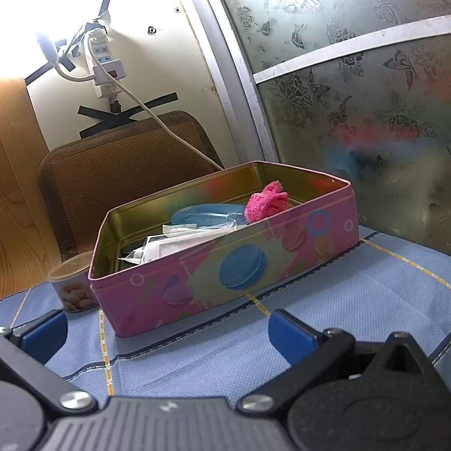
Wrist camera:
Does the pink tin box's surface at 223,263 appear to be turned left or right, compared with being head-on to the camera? right
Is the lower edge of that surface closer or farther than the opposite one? farther
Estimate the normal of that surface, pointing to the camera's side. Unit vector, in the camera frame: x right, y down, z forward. (0.28, 0.25, -0.93)
